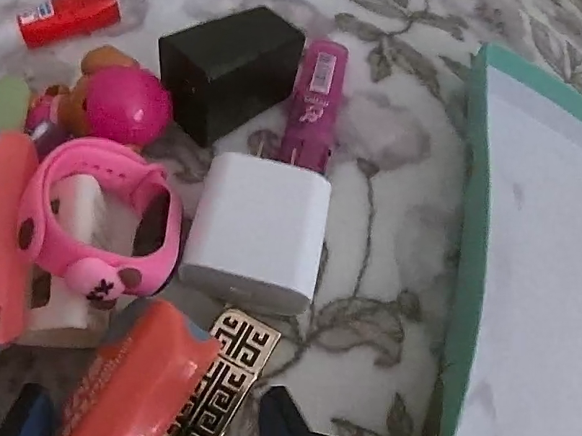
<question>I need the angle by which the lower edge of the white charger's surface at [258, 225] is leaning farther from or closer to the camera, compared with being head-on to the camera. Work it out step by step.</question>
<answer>Normal (right, down, forward): [0.18, -0.44, -0.88]
Result: closer by 26°</answer>
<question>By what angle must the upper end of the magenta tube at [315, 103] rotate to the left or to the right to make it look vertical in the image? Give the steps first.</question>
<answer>Ends: upper [327, 39]; lower [301, 167]
Result: turn it left by 11°</answer>
